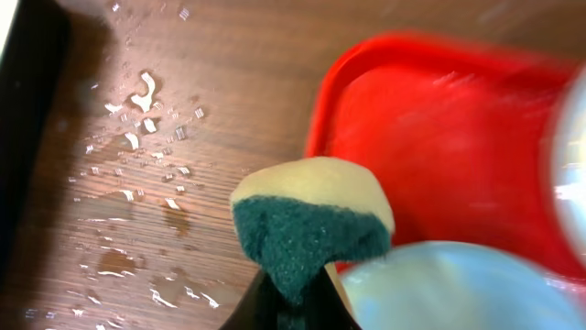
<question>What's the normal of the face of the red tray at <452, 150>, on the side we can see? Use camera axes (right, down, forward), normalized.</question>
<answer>(-0.02, -0.07, -1.00)</answer>
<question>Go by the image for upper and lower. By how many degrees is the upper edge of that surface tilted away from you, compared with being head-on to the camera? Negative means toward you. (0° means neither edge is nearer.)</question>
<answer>7</answer>
